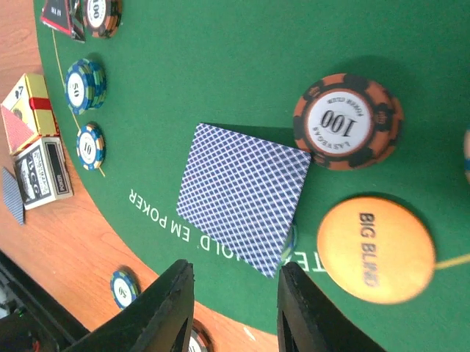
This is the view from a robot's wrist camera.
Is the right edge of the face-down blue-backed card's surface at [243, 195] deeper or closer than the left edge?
closer
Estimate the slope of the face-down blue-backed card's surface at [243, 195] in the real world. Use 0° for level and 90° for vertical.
13°
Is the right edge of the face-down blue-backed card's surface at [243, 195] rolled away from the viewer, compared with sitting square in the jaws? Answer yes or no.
no
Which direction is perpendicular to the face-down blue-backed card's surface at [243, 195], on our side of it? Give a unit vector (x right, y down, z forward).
x=-0.66, y=-0.06, z=-0.74
